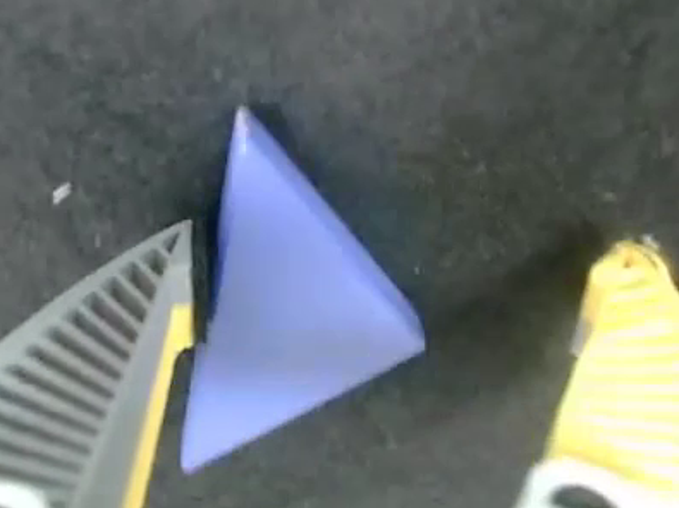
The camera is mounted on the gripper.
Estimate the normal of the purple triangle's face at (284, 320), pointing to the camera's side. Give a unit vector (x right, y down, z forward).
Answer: [0.05, 0.64, -0.77]
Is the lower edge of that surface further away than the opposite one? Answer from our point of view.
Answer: Yep
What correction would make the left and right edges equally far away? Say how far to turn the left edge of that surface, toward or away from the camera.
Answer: 0°
